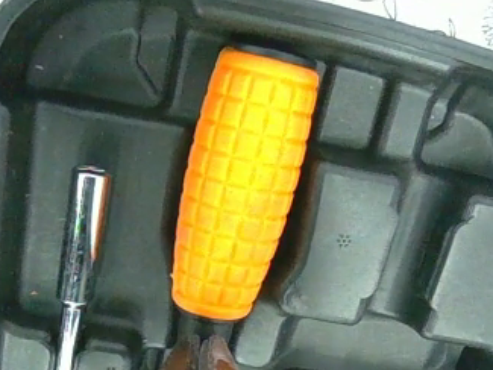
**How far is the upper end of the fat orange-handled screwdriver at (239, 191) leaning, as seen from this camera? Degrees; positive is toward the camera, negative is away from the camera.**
7

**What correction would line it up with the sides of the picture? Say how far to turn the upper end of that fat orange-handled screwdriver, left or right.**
Turn it 14° left

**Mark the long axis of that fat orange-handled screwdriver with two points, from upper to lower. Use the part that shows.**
(275, 54) and (206, 320)

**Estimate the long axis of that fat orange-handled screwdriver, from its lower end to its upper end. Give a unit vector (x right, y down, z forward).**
(0.25, -0.96, -0.10)

